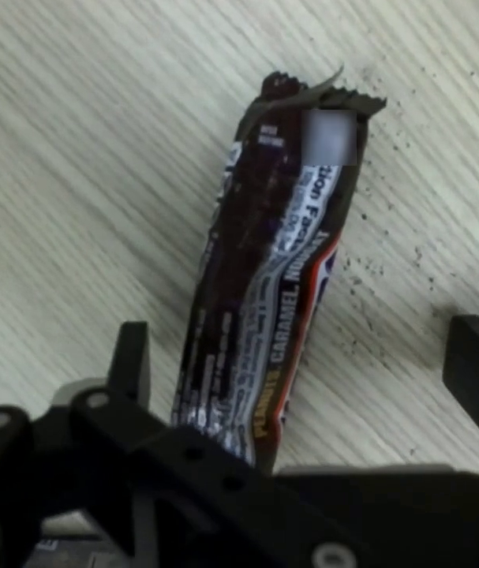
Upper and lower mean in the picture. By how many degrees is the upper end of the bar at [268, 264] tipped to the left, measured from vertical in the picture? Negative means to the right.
-15
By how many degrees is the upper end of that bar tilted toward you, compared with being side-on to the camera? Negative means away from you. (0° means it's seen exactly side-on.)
7
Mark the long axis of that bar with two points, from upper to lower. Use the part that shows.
[322, 65] and [215, 457]
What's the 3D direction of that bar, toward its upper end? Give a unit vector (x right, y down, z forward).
(0.25, -0.96, -0.15)
